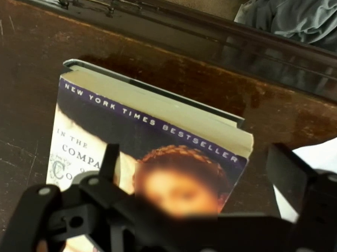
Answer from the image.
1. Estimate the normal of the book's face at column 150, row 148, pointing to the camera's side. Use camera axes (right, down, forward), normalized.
x=-0.29, y=0.34, z=-0.89
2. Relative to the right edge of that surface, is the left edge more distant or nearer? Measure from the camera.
more distant
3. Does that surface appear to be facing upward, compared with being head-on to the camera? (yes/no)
no
